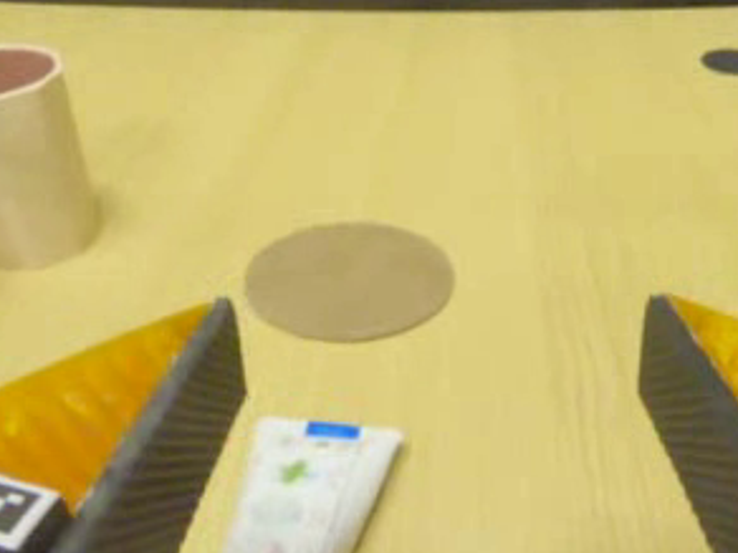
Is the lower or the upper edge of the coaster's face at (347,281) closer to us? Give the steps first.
Normal (right, down, forward): x=-0.07, y=-0.74, z=-0.67
Result: The lower edge

